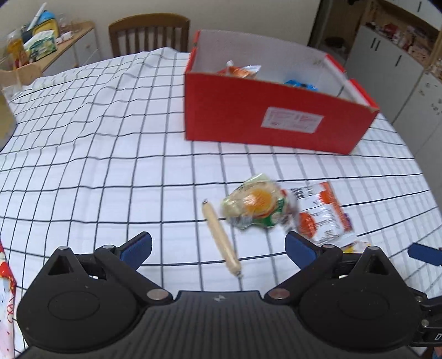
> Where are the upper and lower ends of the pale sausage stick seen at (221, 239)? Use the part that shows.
(204, 201) and (239, 276)
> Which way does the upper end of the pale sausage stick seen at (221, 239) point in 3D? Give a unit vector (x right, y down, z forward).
[-0.40, -0.76, 0.50]
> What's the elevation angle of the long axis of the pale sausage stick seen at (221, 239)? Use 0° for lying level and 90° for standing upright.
2°
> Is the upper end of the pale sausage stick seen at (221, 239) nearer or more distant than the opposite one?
more distant
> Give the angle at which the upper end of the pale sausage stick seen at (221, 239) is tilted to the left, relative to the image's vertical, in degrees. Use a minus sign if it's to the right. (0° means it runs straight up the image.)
25
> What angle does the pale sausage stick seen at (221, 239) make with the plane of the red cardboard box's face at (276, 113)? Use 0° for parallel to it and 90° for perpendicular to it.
67°
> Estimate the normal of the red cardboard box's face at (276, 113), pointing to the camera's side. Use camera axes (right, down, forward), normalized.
[0.01, 0.86, -0.51]
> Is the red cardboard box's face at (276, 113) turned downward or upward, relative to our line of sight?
downward
